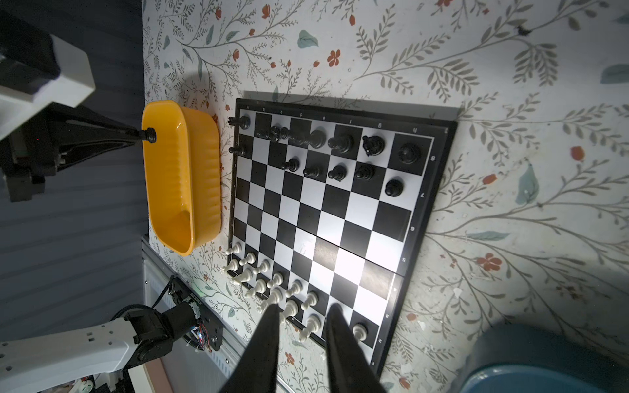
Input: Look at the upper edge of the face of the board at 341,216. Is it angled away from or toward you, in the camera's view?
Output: toward
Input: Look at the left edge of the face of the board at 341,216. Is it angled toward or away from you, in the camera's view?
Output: away
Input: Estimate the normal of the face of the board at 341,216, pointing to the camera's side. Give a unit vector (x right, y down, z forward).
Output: [-0.53, 0.16, -0.83]
